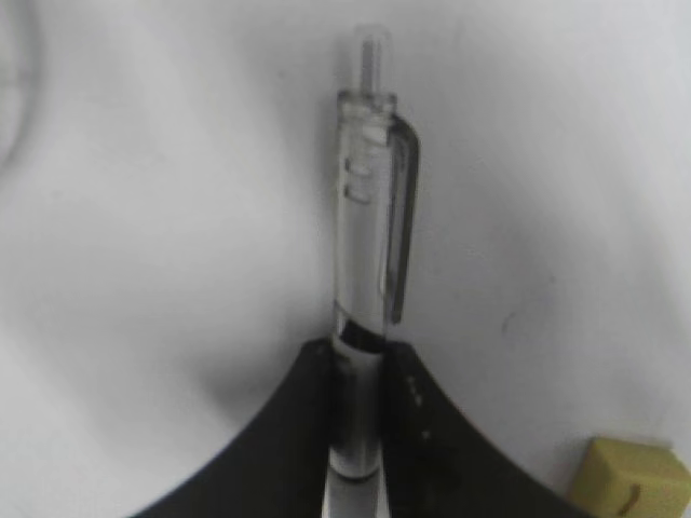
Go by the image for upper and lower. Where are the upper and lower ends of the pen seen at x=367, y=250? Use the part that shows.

x=381, y=26 and x=354, y=479

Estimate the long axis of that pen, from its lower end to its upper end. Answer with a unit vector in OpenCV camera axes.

x=0.05, y=-0.95, z=-0.32

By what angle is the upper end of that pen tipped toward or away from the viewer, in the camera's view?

21° toward the viewer

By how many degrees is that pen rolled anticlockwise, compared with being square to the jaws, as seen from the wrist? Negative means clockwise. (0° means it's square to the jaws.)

-2

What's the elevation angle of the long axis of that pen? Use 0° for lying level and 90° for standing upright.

4°

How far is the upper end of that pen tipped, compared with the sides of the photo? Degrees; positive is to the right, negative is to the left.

3

